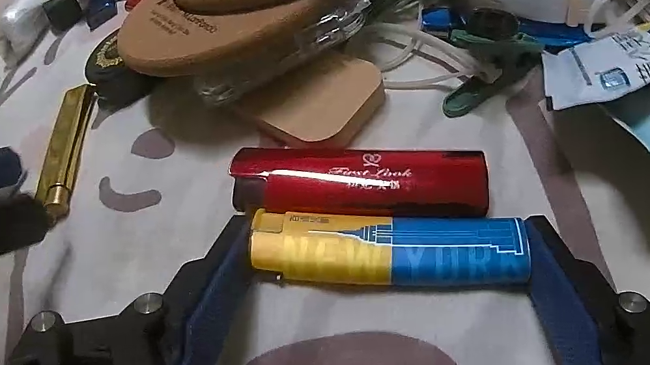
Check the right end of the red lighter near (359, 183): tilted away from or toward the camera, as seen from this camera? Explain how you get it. Ends: right (490, 185); left (229, 176)
Axis, left to right (right, down, forward): x=0.98, y=0.04, z=-0.21
Result: Toward
